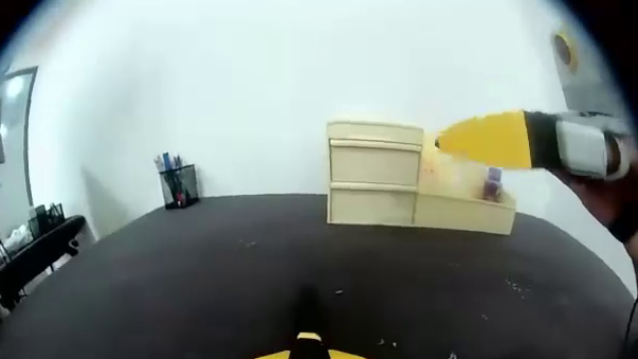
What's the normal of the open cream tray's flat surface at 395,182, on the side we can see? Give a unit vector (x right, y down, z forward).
x=-0.09, y=0.18, z=-0.98
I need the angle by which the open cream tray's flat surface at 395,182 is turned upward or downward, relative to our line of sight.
11 degrees down
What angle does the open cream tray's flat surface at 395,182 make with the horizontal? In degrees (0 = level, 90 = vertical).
88 degrees
